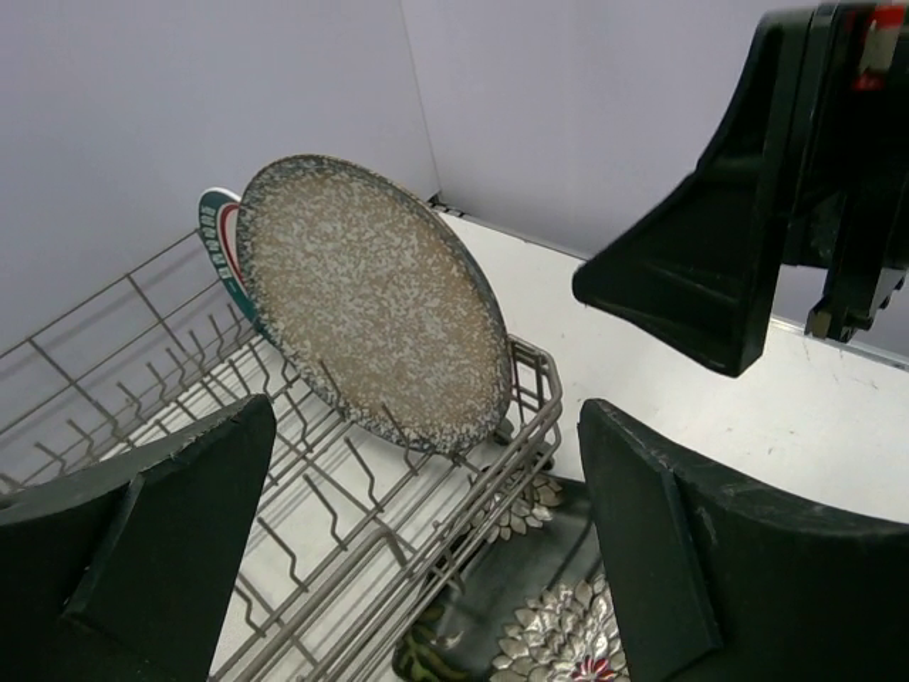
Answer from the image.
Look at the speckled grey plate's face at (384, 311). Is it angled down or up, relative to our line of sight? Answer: Down
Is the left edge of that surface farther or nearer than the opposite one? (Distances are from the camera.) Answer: Farther
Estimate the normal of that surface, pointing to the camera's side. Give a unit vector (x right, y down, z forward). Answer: [-0.52, 0.55, -0.66]
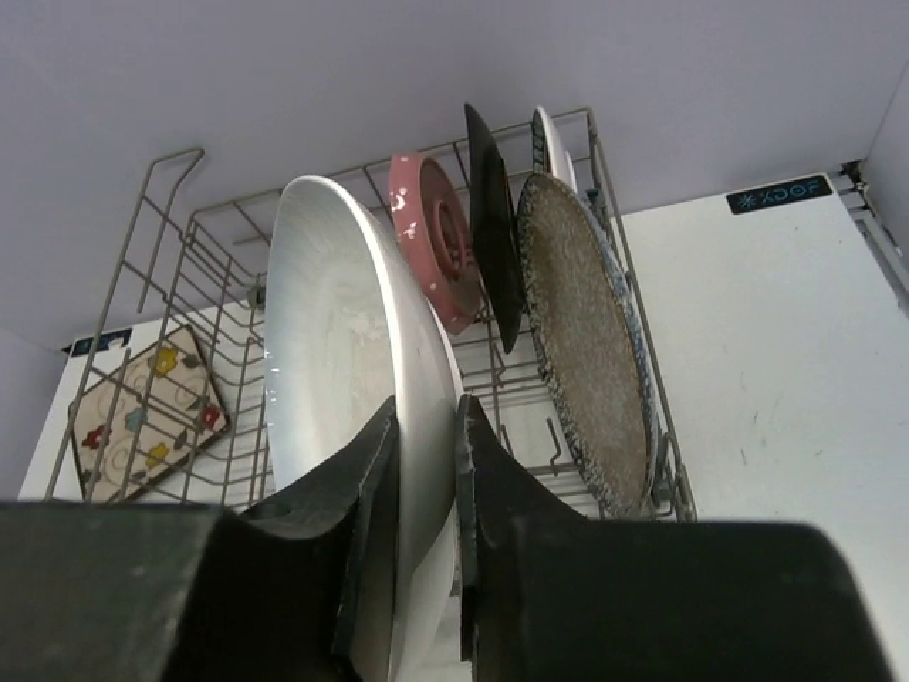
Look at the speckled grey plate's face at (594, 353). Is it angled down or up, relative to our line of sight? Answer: Down
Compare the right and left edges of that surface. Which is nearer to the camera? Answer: The right edge
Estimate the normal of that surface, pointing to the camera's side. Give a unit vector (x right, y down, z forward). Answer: [-0.97, 0.24, -0.04]
